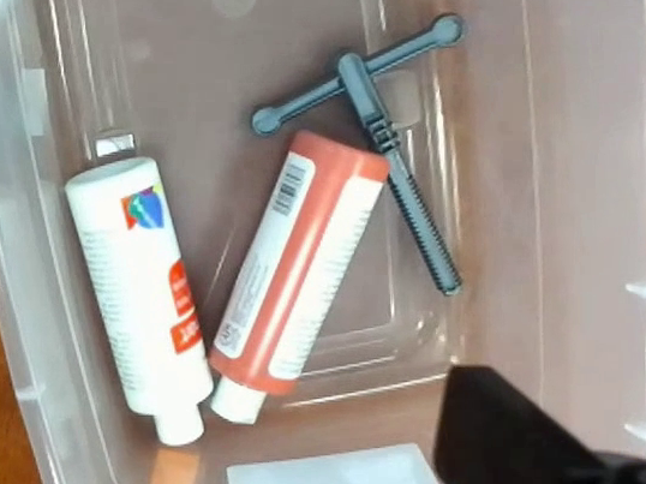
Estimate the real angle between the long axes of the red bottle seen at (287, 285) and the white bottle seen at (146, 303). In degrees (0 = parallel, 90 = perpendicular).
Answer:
26°
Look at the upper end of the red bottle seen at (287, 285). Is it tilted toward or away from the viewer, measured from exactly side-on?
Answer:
toward
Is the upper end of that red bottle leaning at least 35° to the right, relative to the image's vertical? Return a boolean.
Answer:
false
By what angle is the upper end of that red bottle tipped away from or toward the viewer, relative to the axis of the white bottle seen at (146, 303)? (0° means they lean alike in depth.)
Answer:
3° away
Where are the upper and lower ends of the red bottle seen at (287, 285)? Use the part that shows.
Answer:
(345, 143) and (232, 422)
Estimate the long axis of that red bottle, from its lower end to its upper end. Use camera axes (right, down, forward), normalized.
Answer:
[0.33, -0.85, -0.40]
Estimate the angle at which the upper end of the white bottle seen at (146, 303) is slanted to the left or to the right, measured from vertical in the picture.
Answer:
13° left
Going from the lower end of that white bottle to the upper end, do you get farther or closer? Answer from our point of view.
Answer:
closer
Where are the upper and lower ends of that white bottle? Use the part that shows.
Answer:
(114, 161) and (179, 446)
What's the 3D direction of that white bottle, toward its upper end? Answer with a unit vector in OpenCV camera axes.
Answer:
[-0.11, -0.88, -0.46]
